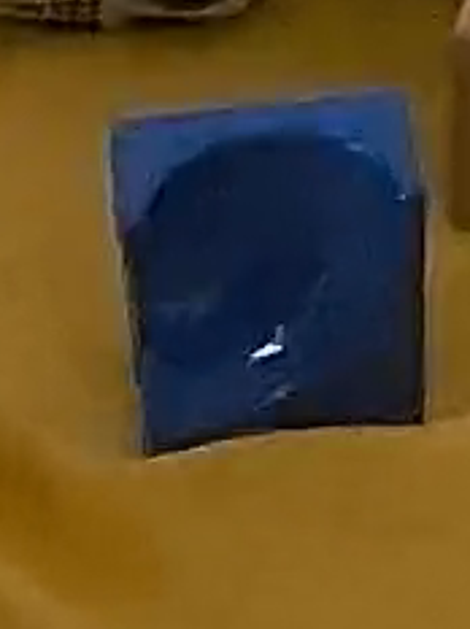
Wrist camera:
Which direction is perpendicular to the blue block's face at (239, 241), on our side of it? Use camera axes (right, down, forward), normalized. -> x=-0.09, y=0.33, z=-0.94
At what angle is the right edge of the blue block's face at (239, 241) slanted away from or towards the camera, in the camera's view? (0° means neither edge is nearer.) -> 6 deg towards the camera.
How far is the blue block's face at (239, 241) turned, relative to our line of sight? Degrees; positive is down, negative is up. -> 17
